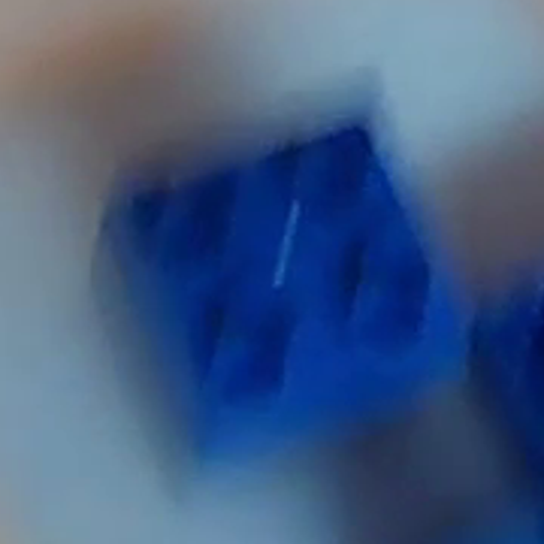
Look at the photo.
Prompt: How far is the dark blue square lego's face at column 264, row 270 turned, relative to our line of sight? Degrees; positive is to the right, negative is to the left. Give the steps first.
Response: Normal (right, down, forward): (0.14, -0.18, -0.97)
Result: 8

